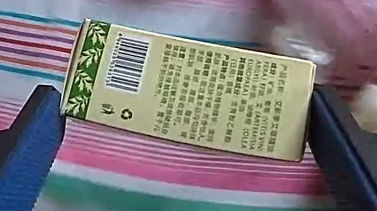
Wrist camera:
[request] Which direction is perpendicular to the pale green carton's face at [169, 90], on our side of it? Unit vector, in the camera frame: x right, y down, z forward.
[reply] [-0.09, -0.24, -0.97]
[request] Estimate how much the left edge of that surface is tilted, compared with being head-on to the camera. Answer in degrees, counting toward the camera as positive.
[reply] -8
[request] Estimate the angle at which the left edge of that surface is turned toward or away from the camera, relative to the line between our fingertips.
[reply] 6° away
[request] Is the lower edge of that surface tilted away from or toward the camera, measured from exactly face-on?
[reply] Toward
